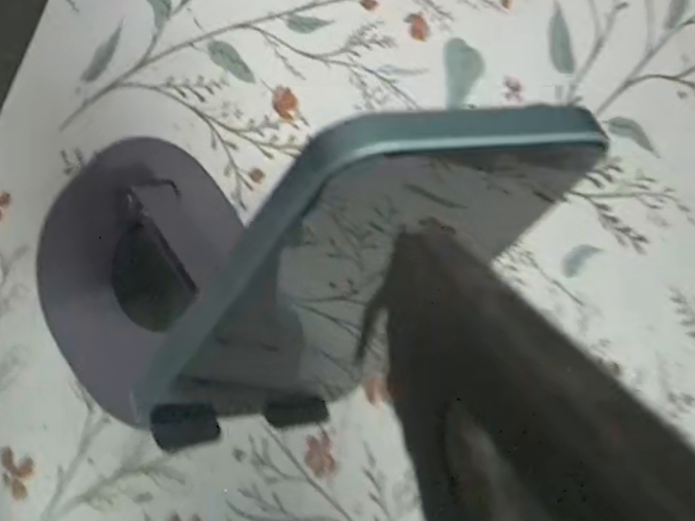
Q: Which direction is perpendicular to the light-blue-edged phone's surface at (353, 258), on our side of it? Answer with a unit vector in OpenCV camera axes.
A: (0.34, 0.89, -0.31)
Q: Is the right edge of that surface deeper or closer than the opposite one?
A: deeper
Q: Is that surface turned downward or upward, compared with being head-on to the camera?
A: downward
